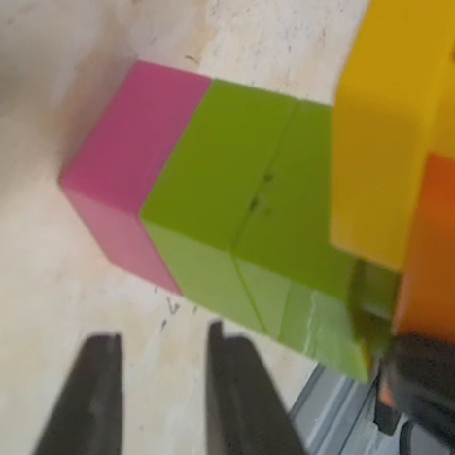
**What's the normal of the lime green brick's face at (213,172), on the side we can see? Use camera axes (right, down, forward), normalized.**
x=-0.22, y=-0.46, z=-0.86

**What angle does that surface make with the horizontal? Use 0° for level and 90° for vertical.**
89°

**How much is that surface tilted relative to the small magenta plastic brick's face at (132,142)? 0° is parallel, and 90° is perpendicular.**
1°

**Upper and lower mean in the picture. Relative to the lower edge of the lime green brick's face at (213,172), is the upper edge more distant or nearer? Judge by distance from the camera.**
more distant

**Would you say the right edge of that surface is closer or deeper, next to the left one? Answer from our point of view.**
closer

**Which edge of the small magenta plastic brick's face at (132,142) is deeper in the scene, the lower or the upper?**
upper

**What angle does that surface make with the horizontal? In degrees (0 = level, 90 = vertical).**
89°

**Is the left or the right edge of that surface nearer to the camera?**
right

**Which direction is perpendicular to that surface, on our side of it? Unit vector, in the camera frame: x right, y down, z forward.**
x=-0.22, y=-0.45, z=-0.86

